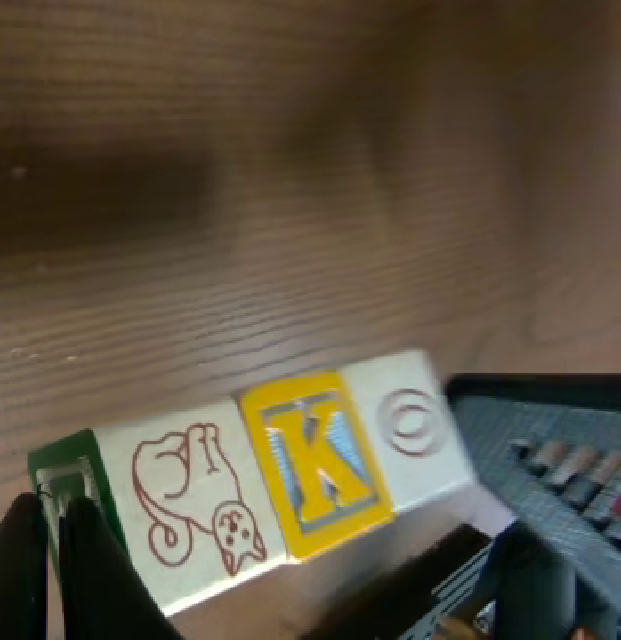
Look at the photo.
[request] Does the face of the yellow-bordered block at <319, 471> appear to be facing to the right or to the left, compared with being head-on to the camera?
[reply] Right.
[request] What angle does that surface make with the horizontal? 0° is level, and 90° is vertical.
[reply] 35 deg.
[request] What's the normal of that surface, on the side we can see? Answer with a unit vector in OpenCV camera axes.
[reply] x=0.75, y=-0.23, z=-0.62
